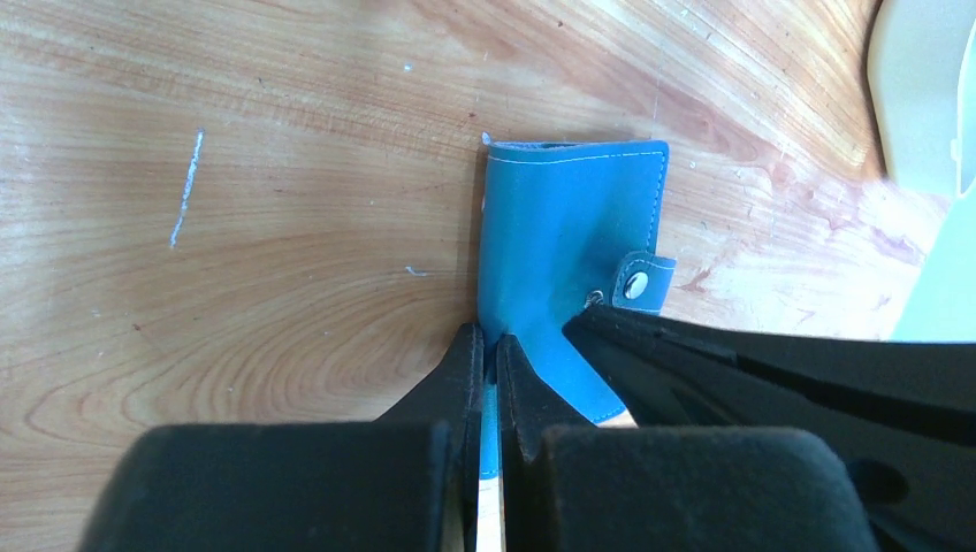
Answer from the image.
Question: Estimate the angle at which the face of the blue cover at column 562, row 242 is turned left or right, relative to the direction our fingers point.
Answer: 42° right

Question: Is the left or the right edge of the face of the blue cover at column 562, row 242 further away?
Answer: The right edge

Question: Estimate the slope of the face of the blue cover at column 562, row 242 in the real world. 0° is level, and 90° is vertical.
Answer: 2°

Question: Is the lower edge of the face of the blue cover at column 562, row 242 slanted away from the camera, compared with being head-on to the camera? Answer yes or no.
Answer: Yes

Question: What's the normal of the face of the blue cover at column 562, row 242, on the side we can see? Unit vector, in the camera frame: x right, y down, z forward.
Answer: (0.62, 0.35, -0.71)

